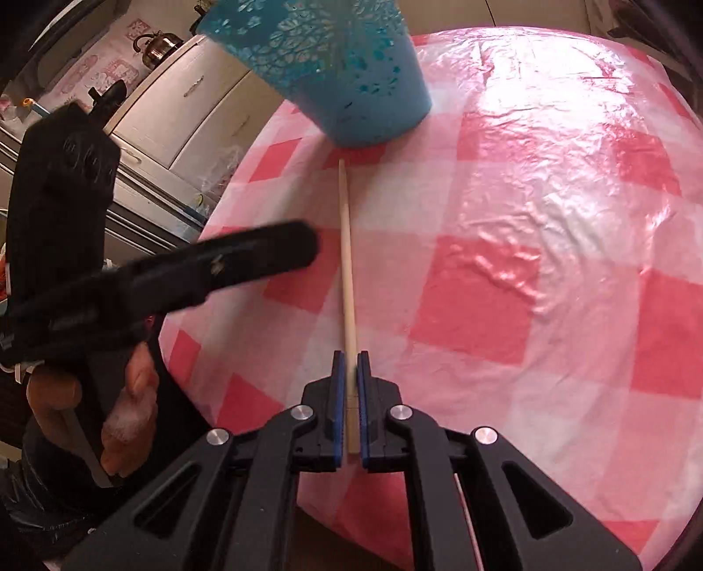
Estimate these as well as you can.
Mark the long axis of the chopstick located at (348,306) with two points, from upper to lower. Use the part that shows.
(342,159) and (354,454)

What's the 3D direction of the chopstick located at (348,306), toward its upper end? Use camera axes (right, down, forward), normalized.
(-0.04, -0.89, 0.44)

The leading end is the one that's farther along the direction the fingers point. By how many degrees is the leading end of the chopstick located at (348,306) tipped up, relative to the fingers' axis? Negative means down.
51

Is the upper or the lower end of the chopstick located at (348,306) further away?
The upper end.

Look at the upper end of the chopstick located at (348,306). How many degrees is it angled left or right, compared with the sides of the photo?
Left by 2°.

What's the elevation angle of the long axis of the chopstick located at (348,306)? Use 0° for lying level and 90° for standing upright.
0°.

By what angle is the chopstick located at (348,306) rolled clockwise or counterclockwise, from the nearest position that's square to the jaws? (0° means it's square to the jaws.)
Counterclockwise by 3°.

